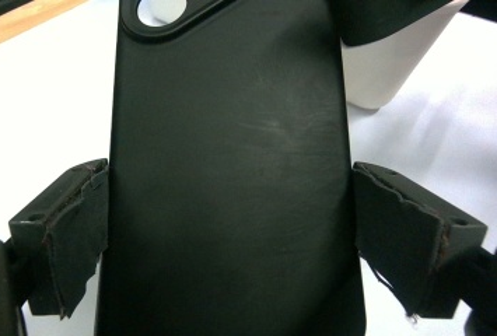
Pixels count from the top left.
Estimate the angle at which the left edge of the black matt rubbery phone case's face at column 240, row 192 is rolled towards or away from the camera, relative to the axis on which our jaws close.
1° towards the camera
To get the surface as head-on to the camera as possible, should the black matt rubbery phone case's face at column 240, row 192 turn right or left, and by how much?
Turn it 9° left
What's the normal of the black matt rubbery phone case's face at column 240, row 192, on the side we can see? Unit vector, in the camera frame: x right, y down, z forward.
[0.17, -0.17, -0.97]
